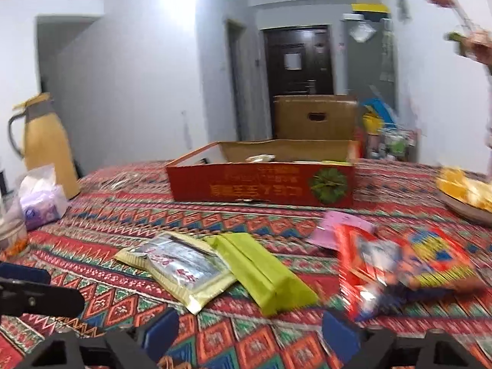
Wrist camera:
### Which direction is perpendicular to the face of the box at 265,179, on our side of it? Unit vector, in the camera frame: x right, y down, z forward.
(-0.32, 0.38, -0.86)

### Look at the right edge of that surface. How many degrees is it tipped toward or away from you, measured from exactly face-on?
Toward by 17 degrees.

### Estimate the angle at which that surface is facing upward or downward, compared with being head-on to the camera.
Down by 22 degrees.

